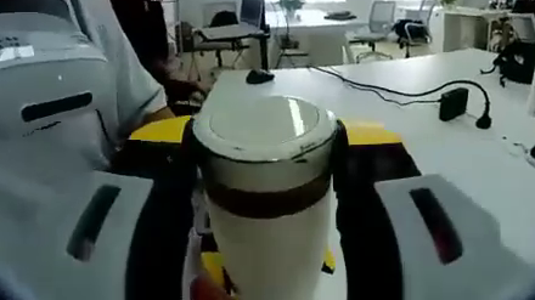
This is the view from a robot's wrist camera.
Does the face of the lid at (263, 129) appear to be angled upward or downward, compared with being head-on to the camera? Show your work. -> Normal (right, down, forward): x=-0.03, y=-0.75, z=-0.66
Result: Up
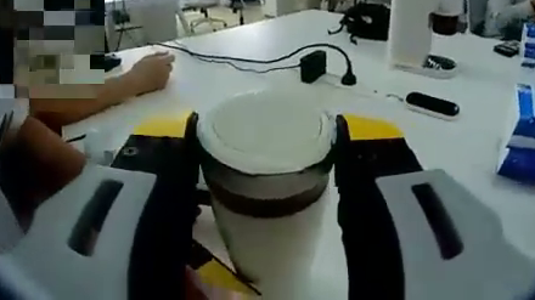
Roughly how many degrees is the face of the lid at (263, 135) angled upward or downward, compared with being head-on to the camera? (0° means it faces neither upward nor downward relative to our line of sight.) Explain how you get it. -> Normal (right, down, forward): x=0.04, y=-0.65, z=-0.76
Result: Up by 44 degrees
